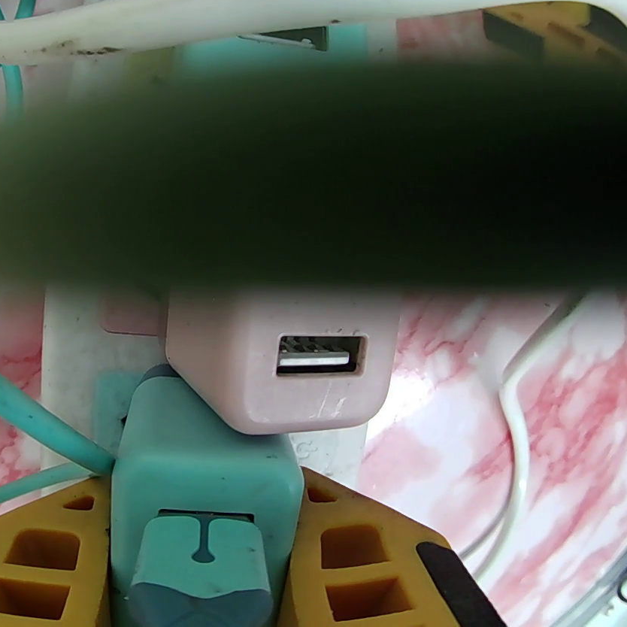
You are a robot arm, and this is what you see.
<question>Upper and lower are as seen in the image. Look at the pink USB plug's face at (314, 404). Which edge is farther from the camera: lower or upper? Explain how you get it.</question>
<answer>Normal (right, down, forward): (0.26, 0.16, -0.95)
Result: Lower</answer>
